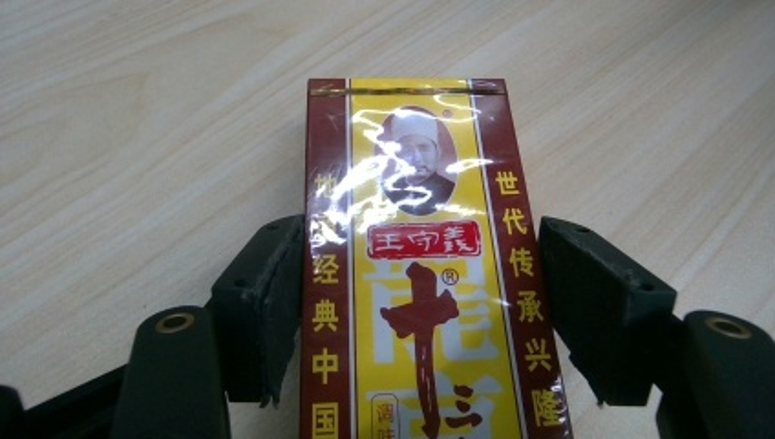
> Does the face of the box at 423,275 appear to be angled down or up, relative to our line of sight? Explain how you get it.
Normal (right, down, forward): (0.05, -0.37, -0.93)
Result: Up.
